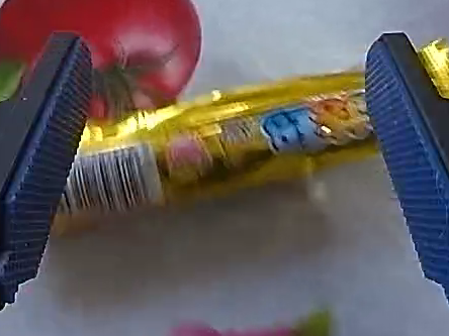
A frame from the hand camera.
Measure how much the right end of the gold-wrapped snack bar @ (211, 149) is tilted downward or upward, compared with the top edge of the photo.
13° up.
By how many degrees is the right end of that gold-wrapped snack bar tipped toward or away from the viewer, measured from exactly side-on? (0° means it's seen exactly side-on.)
4° away.
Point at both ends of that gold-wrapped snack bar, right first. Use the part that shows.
(371, 104) and (49, 182)
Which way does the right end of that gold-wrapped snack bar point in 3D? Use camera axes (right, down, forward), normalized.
x=0.97, y=-0.25, z=0.07
